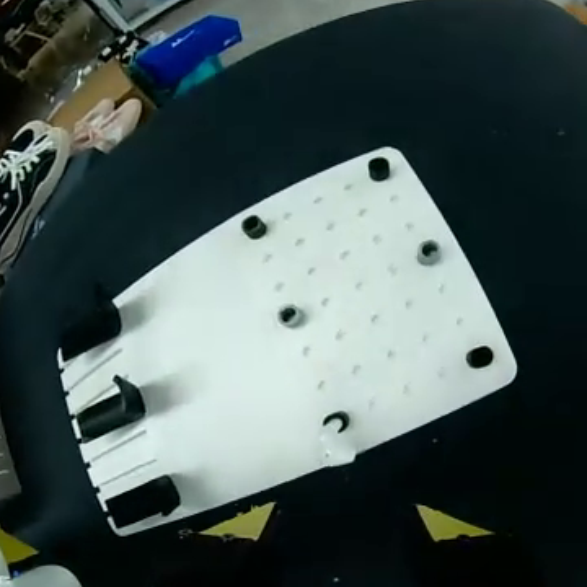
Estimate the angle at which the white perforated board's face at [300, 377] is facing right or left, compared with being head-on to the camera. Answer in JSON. {"direction": "left", "degrees": 15}
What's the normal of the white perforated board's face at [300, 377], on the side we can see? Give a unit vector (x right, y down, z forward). [-0.28, -0.25, -0.93]
